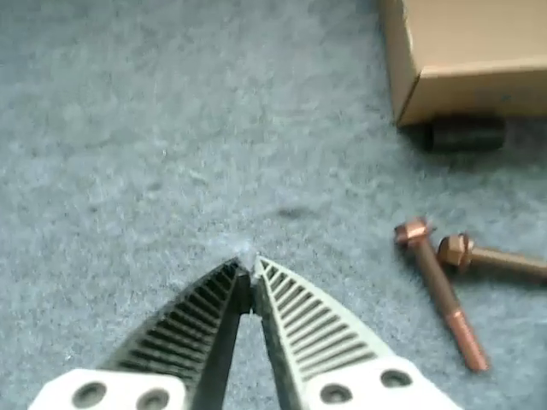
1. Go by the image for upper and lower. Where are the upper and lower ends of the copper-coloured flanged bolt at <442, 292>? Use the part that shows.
<409, 222> and <480, 371>
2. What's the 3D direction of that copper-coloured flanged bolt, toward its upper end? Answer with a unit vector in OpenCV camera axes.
(-0.36, -0.91, 0.21)
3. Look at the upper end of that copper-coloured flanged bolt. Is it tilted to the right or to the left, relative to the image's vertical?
left
